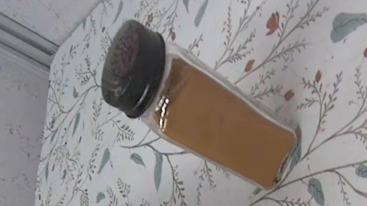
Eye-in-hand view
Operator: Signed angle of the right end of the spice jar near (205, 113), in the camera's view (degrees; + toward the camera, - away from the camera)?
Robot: -25
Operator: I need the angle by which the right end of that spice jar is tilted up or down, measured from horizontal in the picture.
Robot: 33° down.
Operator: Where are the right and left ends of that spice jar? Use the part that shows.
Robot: (286, 165) and (107, 50)
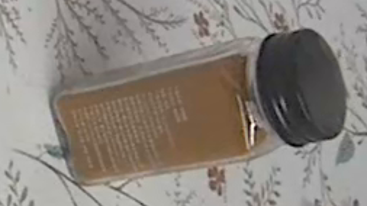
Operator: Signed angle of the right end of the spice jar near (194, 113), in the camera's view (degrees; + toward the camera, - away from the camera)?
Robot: 24
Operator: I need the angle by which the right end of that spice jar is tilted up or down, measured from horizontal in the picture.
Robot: 13° up.
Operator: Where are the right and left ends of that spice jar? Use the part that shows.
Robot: (344, 80) and (61, 143)
